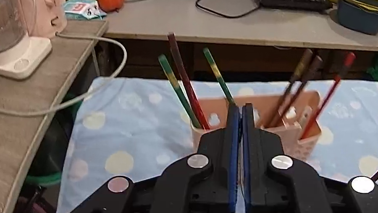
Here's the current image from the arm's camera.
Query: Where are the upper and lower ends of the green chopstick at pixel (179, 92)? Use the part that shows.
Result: (160, 55) and (199, 129)
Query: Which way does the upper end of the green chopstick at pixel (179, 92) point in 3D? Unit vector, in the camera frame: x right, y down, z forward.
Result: (-0.36, -0.68, -0.64)
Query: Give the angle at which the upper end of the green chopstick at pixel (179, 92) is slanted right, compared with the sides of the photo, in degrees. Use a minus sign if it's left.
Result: -28
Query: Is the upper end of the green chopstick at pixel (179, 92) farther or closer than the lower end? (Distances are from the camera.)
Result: Closer.
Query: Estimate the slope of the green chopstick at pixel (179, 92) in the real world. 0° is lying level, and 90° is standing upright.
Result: 70 deg.
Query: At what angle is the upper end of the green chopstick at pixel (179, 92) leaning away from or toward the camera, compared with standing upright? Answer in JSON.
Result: {"direction": "away", "degrees": 4}
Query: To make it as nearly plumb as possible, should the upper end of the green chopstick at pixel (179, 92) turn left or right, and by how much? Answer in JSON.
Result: {"turn": "right", "degrees": 19}
